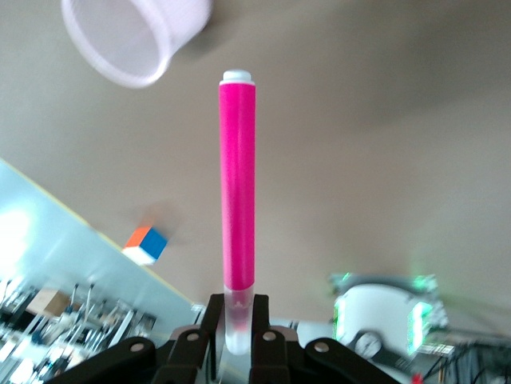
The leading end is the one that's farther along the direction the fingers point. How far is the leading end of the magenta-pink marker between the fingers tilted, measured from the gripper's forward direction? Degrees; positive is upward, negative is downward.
-74

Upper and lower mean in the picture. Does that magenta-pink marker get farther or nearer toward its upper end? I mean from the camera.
nearer

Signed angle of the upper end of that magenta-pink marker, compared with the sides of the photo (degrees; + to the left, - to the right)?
1

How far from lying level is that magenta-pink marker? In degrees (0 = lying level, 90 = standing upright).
30°

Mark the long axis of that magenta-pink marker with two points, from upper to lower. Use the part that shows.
[236, 69] and [239, 354]

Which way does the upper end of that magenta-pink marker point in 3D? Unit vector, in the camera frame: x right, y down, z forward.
[0.01, -0.94, -0.35]

